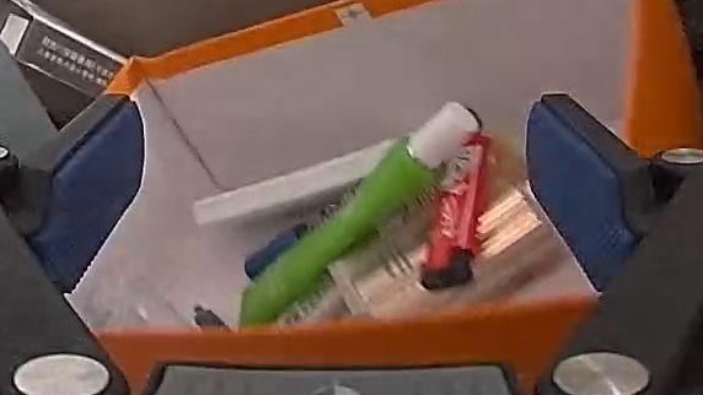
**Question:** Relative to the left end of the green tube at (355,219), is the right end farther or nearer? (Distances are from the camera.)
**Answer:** nearer

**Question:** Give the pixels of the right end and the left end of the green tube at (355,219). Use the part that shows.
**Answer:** (470,112) and (237,321)

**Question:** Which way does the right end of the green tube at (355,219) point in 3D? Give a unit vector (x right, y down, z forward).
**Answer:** [0.72, -0.67, -0.19]

